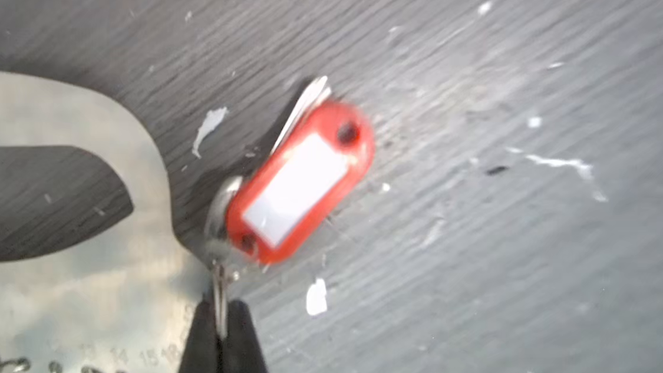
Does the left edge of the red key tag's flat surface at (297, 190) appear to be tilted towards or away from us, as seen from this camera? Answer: towards
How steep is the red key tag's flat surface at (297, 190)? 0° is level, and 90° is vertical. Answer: 1°
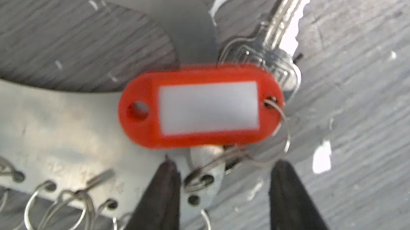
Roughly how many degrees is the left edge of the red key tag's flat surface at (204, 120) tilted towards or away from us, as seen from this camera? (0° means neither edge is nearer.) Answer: away by 1°
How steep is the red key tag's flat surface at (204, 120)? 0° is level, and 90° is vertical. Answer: 9°
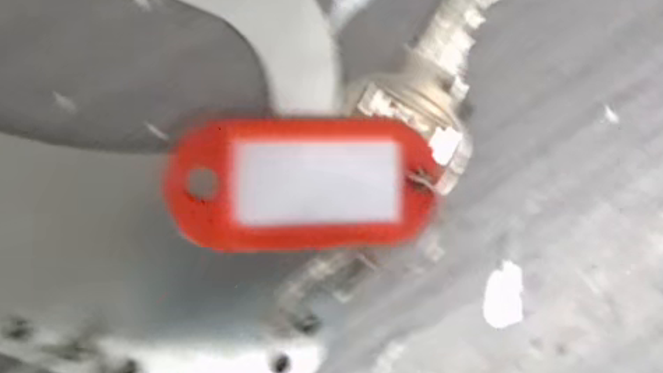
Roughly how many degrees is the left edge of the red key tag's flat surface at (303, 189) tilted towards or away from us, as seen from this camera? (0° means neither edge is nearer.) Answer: towards by 1°
